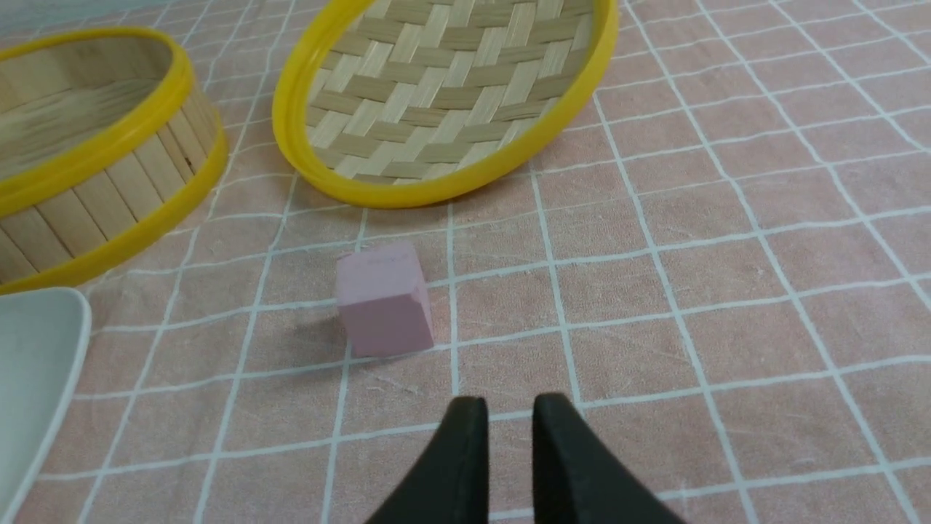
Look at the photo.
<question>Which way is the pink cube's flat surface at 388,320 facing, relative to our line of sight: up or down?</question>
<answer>Down</answer>
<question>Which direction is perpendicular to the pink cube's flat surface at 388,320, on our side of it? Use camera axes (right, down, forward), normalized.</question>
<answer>x=0.09, y=0.65, z=-0.76</answer>
